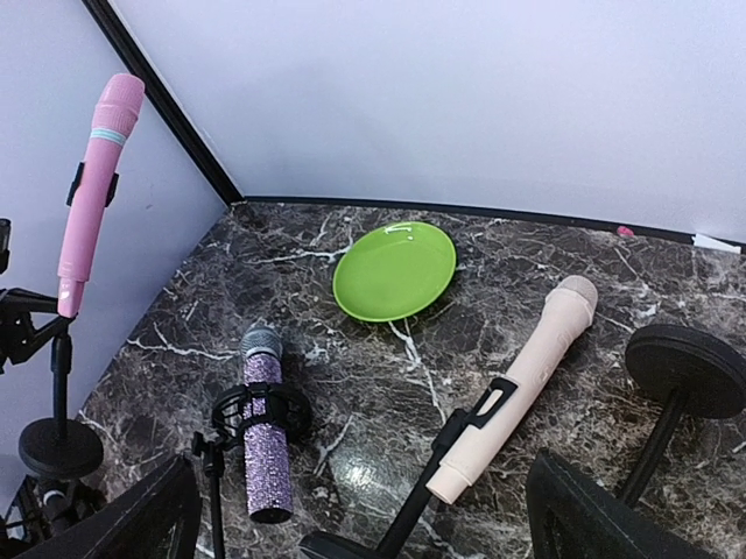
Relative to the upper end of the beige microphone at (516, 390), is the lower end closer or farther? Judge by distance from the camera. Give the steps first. Ends: lower (436, 495); upper (585, 277)
Axis, upper to lower (right, down, forward): [-0.65, 0.67, -0.36]
Result: Closer.
